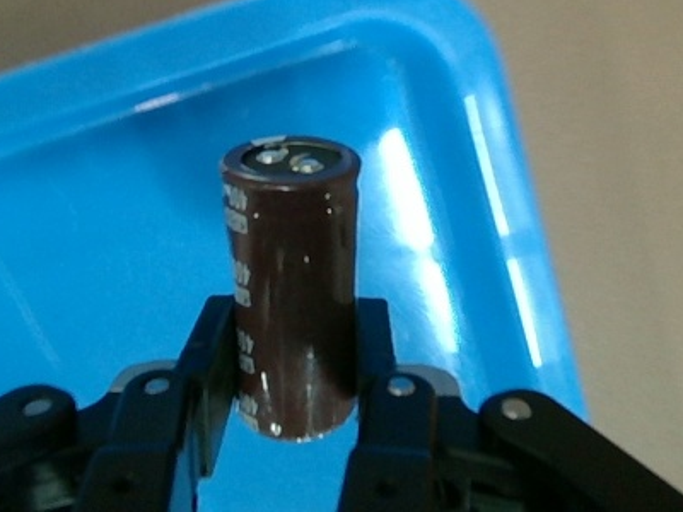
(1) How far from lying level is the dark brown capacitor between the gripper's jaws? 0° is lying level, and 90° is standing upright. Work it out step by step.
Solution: Ends: lower (296,441); upper (287,137)
Axis, upper to lower (right, down, forward): (0.01, 0.90, 0.43)
Up: (0.09, 0.43, -0.90)
Result: 0°
